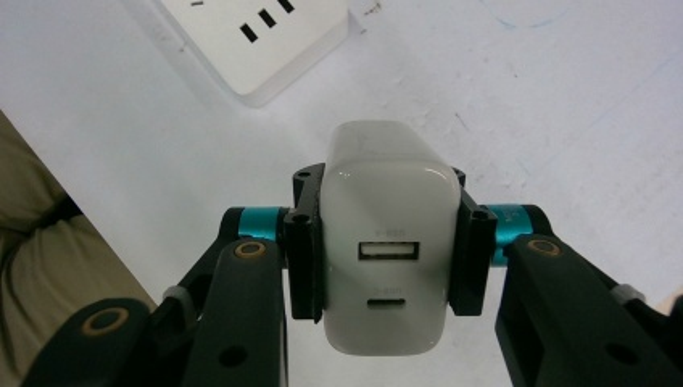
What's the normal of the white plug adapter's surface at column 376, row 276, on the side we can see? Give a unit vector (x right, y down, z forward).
[-0.01, 0.34, -0.94]
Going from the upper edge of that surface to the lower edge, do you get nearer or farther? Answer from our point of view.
Farther.
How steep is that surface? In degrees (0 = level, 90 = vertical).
21 degrees.
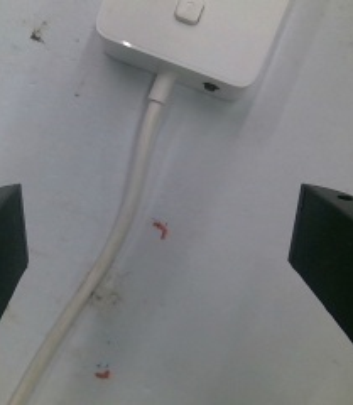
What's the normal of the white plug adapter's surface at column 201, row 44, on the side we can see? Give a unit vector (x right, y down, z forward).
[0.04, 0.05, -1.00]
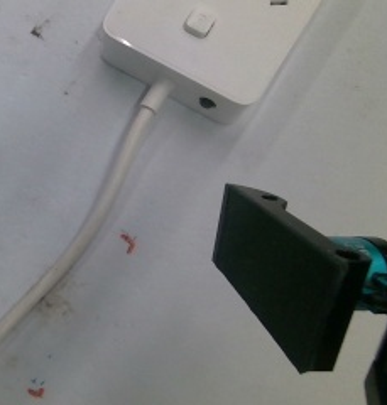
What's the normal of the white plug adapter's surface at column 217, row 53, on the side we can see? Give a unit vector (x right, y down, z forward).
[0.24, -0.10, -0.97]
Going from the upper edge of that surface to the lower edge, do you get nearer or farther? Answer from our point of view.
Nearer.
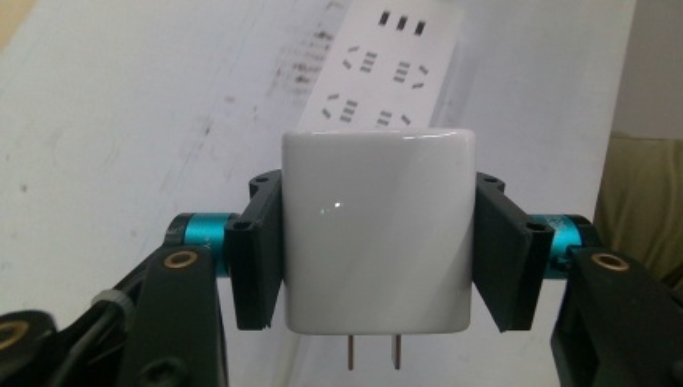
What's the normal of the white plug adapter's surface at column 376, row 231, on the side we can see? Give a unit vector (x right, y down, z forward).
[0.03, 0.09, -1.00]
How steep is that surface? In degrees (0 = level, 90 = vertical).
21 degrees.
